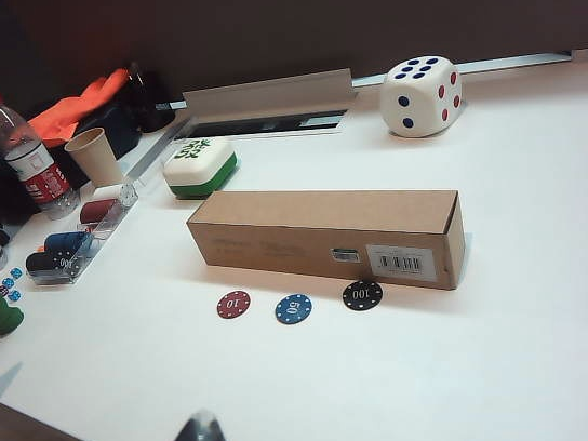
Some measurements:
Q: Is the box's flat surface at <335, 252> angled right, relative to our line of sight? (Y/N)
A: N
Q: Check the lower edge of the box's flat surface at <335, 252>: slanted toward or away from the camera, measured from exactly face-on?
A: away from the camera
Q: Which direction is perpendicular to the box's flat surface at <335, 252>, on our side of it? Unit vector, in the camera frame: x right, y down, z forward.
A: [-0.41, 0.60, -0.69]
